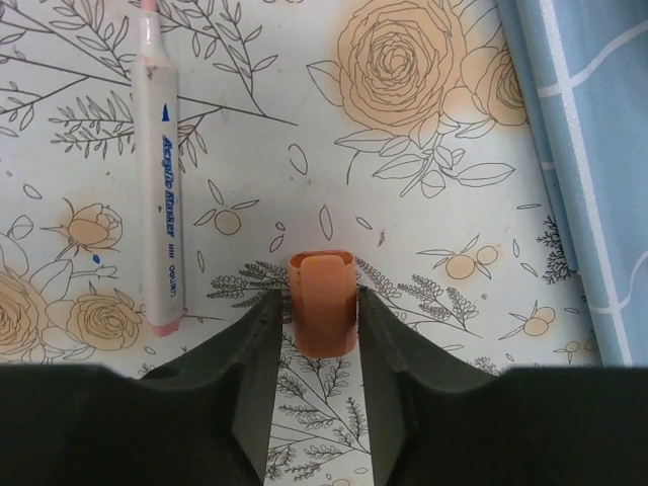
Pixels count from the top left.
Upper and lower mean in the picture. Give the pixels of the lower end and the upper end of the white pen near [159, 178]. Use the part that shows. [166, 335] and [152, 0]
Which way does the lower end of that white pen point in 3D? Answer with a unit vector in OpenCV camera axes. x=-0.11, y=0.93, z=0.36
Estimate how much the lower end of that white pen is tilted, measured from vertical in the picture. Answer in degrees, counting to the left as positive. -2
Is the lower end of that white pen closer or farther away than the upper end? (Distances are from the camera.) Farther away
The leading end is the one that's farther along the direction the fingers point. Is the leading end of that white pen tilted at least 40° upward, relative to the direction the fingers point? Yes
